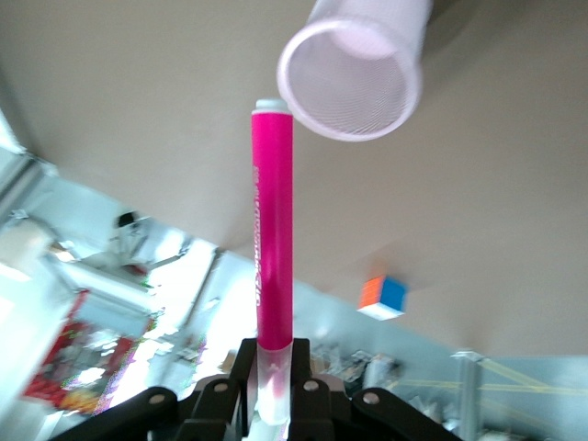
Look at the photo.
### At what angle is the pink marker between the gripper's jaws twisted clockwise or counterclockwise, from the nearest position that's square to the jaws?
CW by 3°

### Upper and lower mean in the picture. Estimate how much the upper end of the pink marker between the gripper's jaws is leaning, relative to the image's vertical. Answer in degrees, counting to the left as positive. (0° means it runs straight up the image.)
0

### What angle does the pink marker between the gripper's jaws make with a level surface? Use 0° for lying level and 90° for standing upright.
39°

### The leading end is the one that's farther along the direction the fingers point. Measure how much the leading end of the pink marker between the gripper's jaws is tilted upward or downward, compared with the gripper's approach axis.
Down by 75°

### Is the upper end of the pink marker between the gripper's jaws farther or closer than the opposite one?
Closer

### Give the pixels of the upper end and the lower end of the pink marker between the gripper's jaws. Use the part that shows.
275,99 and 274,424

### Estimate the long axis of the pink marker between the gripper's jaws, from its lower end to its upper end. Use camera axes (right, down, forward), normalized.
x=0.02, y=-0.94, z=-0.34

